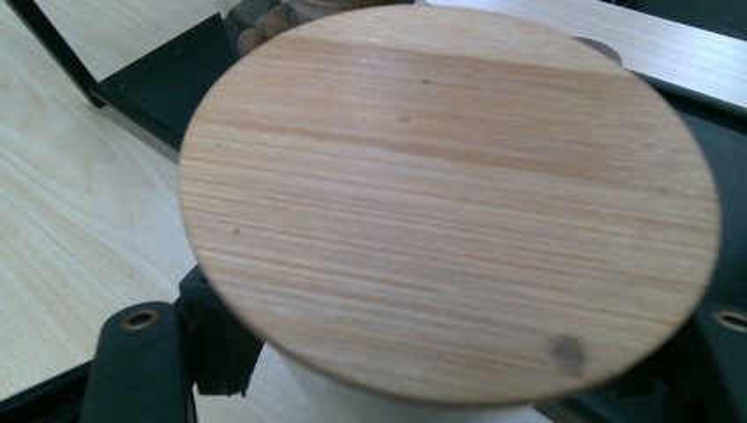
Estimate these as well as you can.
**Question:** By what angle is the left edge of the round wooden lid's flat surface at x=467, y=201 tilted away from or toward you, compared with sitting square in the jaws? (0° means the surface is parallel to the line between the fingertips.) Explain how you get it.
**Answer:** Normal (right, down, forward): [0.01, -0.51, -0.86]
Line between the fingertips: [1.00, 0.01, 0.01]
Result: 0°

